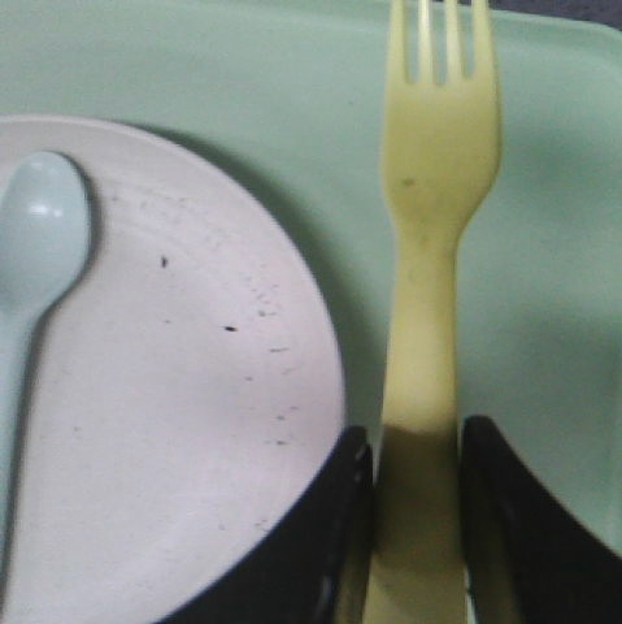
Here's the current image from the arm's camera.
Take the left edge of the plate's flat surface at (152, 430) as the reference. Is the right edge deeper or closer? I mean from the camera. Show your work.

Normal (right, down, forward): (-0.09, -0.12, -0.99)
Result: closer

